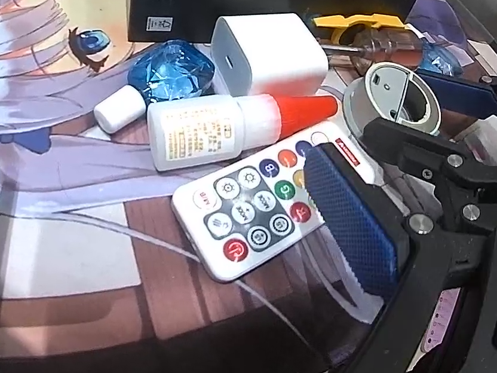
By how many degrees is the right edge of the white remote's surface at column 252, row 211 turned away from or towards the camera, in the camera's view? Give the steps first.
Normal (right, down, forward): [0.31, -0.42, -0.85]
Result: 20 degrees away
